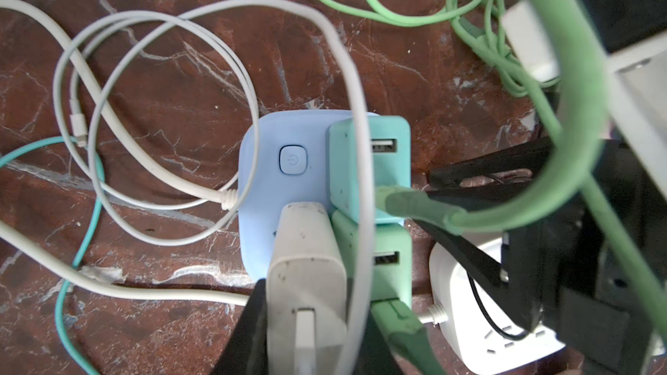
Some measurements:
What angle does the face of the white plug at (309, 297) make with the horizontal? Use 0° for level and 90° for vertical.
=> 6°
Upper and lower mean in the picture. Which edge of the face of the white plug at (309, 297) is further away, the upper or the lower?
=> the lower edge
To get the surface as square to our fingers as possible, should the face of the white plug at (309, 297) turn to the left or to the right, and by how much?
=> turn it to the left by 1°
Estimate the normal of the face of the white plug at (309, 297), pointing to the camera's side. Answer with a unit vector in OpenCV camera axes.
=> [0.12, 0.18, -0.98]
